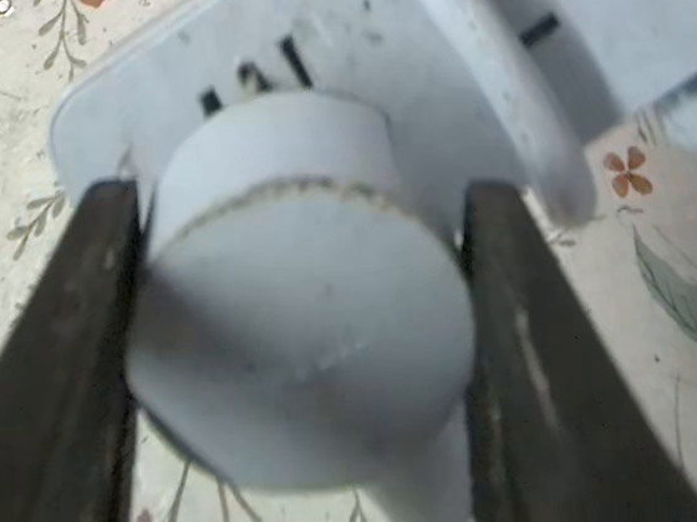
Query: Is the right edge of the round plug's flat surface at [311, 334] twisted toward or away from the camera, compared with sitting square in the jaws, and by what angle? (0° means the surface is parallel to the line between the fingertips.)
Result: away by 1 degree
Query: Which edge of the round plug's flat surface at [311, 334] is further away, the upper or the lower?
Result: lower
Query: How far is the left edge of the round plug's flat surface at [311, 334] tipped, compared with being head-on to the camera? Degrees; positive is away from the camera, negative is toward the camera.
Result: -1
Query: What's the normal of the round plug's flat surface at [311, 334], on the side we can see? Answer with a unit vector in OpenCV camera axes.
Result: x=0.05, y=0.61, z=-0.79
